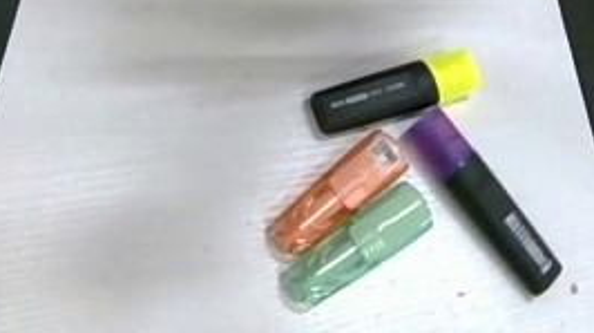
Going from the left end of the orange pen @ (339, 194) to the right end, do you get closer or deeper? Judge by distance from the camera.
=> Deeper
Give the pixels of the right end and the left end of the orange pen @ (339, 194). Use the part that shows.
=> (399, 142) and (277, 247)
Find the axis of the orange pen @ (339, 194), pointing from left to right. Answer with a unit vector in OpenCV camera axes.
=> x=0.72, y=-0.53, z=0.44
